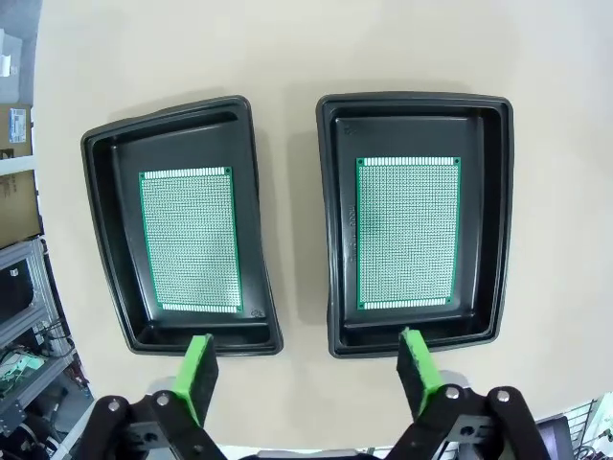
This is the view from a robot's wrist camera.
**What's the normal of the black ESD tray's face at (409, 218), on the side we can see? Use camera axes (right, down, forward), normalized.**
(-0.05, 0.25, -0.97)

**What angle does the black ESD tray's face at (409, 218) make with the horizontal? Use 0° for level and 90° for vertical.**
0 degrees

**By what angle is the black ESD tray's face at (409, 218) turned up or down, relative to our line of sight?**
down by 13 degrees

